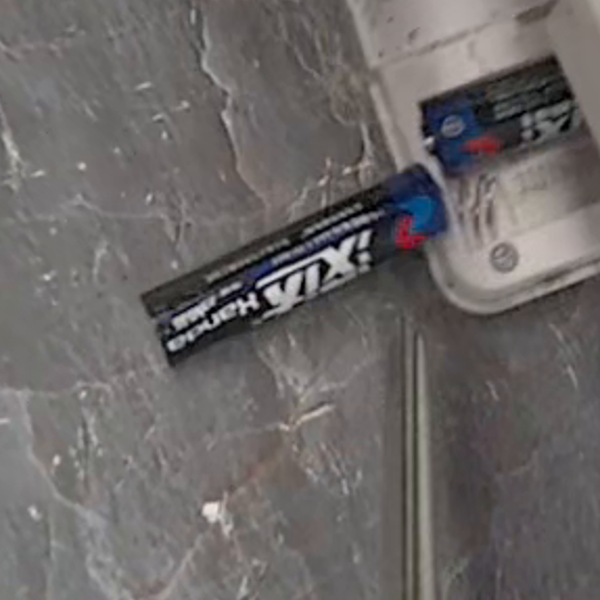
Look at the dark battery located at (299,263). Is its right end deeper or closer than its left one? deeper
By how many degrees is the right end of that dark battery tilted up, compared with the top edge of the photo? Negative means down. 25
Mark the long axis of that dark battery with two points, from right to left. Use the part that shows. (442,196) and (153,331)
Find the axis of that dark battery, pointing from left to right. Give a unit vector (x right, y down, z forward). [0.90, -0.40, 0.19]
